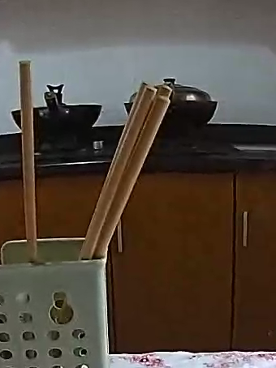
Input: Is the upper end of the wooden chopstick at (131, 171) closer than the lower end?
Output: yes
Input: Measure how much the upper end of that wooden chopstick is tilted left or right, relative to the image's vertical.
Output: right by 22 degrees
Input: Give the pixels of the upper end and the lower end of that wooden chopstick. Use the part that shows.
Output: (167, 86) and (97, 257)
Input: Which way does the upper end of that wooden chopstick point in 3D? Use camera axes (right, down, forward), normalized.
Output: (0.35, -0.85, -0.40)
